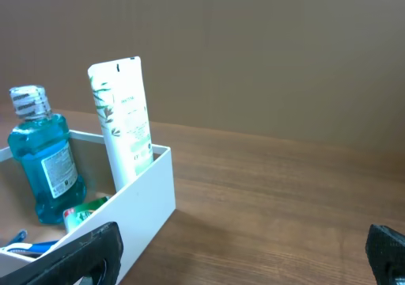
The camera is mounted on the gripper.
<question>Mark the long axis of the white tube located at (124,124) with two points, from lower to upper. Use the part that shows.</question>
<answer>(136,187) and (113,57)</answer>
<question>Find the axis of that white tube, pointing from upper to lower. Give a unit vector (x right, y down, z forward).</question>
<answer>[0.06, 0.93, 0.36]</answer>
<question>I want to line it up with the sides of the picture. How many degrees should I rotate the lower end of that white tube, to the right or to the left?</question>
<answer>turn it to the left by 10°</answer>
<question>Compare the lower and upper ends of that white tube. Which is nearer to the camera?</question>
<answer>the upper end</answer>
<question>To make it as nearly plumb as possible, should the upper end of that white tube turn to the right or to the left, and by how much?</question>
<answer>0°</answer>
